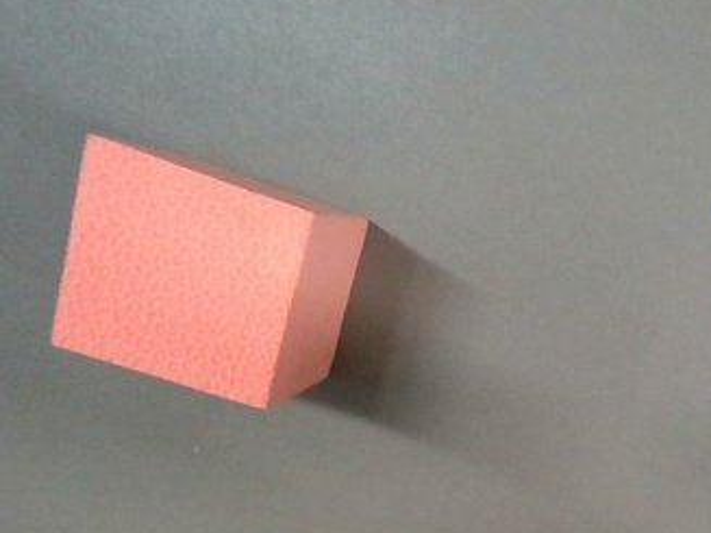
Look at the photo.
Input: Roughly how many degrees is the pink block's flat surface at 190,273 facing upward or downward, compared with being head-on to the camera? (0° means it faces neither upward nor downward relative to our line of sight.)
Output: downward by 3 degrees
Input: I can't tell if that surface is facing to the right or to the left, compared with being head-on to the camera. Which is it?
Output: to the left
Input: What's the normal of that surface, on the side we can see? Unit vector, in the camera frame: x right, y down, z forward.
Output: (-0.27, 0.02, -0.96)
